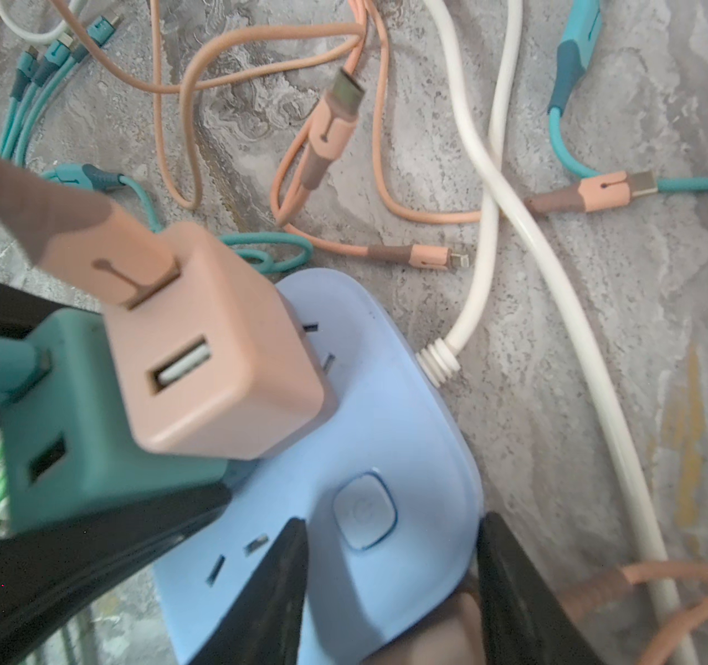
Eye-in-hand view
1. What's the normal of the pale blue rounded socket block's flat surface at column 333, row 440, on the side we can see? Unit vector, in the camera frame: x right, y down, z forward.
(-0.34, -0.24, -0.91)
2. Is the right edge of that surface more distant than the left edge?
No.
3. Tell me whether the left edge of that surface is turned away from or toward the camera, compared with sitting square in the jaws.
Away.
